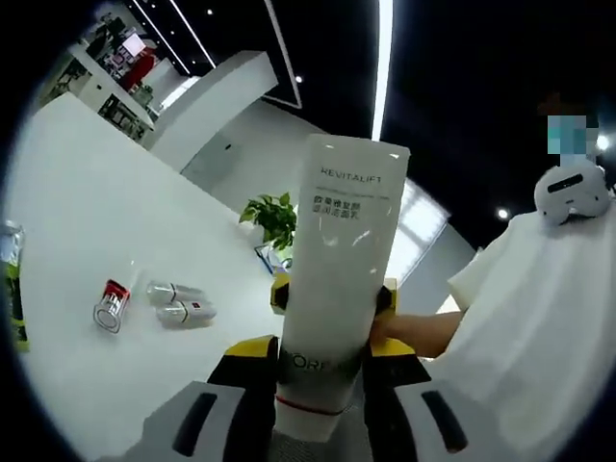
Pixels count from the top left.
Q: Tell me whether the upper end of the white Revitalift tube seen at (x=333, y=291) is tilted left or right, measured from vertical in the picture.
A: Right
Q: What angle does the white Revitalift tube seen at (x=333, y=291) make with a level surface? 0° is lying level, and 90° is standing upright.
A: 56°
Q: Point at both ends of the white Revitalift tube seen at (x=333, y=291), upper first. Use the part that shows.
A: (x=359, y=138) and (x=298, y=439)
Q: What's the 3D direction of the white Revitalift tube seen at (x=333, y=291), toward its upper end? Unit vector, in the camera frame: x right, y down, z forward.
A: x=0.17, y=-0.99, z=-0.01
